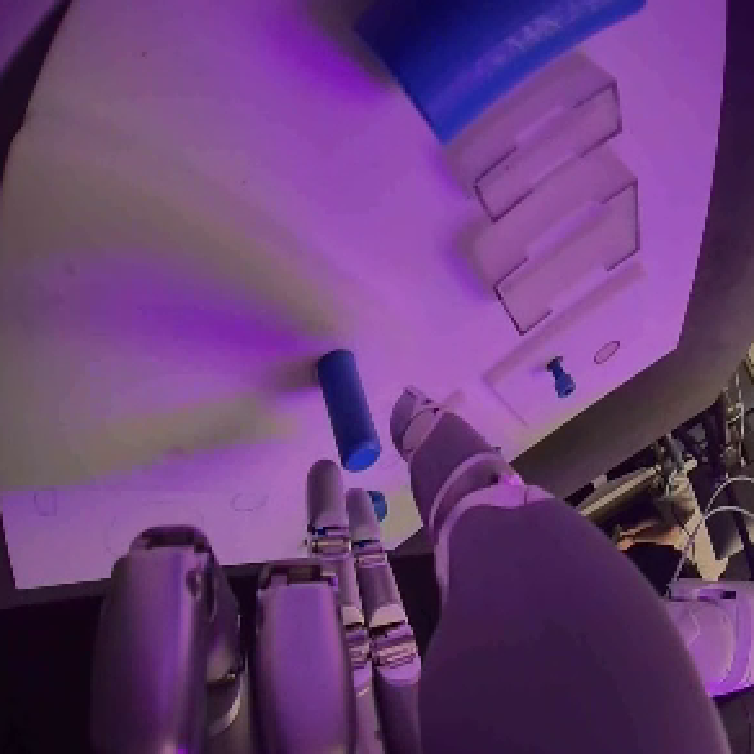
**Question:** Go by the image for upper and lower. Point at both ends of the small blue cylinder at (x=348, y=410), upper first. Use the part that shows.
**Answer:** (x=331, y=352) and (x=366, y=467)

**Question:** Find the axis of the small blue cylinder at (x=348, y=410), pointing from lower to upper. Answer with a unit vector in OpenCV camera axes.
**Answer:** [-0.30, -0.68, 0.67]

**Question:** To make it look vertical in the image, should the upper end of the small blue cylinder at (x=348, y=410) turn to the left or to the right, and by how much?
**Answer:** Turn it to the right by 17 deg

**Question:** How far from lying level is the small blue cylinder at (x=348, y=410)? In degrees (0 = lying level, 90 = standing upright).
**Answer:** 84 deg

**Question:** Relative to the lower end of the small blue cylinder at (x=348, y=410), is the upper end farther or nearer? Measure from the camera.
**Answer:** Farther

